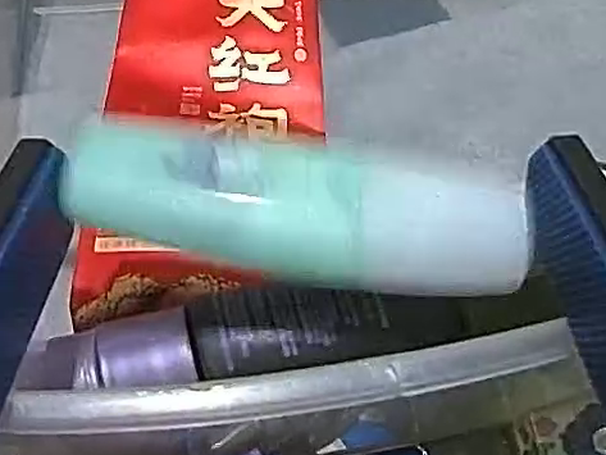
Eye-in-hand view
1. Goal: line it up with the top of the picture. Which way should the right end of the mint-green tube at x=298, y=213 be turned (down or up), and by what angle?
Turn it 10 deg up.
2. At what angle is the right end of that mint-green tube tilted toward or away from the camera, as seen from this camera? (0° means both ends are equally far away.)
4 deg away.
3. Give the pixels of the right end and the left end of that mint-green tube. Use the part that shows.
x=535, y=246 and x=64, y=162
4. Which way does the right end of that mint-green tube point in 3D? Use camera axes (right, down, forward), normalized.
x=0.98, y=0.18, z=0.07
